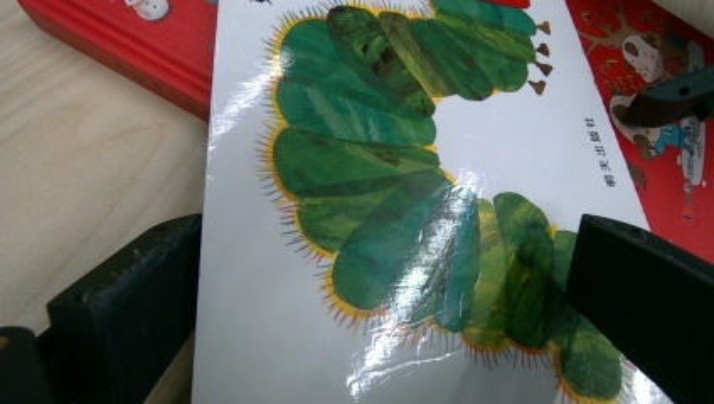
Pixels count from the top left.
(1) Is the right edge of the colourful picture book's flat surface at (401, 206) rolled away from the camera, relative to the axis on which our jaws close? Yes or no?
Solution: Yes
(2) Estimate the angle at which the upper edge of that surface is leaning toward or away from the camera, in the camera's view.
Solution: Away by 21°
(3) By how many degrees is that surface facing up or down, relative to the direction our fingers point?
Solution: Up by 39°
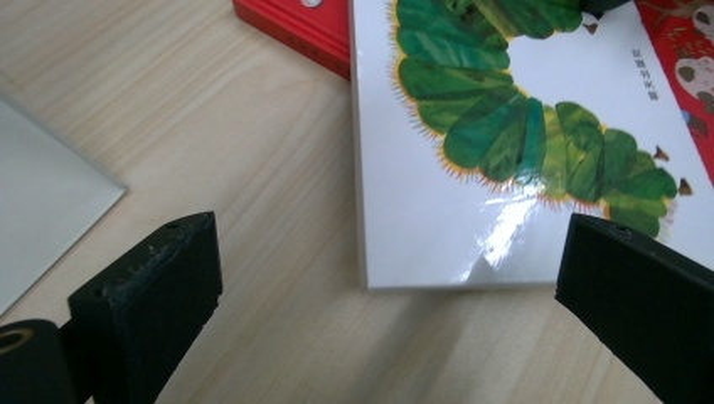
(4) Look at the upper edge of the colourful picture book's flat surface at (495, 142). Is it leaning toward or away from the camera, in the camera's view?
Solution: Away
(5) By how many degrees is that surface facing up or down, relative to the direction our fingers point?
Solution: Up by 37°
